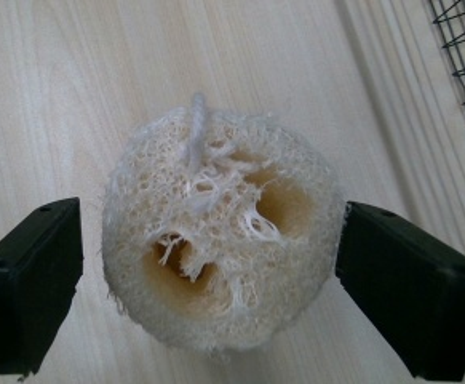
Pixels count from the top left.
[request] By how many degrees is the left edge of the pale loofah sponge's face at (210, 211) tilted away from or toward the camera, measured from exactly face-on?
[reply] 7° toward the camera
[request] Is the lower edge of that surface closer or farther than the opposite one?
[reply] Farther
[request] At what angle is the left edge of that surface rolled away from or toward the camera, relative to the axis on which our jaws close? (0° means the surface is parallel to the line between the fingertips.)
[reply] 1° toward the camera
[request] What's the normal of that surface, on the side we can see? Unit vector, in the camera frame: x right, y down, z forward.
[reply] [0.18, 0.11, -0.98]
